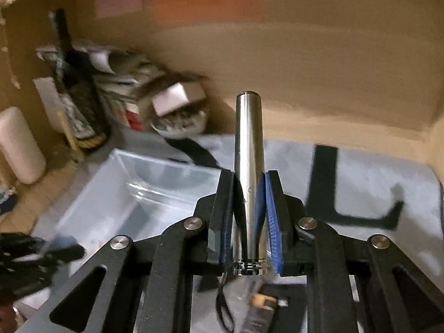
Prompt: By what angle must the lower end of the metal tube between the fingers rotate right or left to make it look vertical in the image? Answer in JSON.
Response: {"turn": "right", "degrees": 2}

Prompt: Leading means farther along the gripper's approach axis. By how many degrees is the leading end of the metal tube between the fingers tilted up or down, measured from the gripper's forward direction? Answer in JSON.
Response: {"direction": "up", "degrees": 46}

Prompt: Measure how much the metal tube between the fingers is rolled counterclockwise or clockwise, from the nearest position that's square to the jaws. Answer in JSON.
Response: {"direction": "clockwise", "degrees": 2}

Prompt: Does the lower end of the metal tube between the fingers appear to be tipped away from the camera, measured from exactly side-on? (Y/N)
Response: N

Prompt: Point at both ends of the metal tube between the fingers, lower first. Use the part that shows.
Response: (245, 274) and (250, 91)

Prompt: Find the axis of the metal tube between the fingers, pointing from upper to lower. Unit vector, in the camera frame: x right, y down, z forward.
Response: x=-0.07, y=0.95, z=-0.30

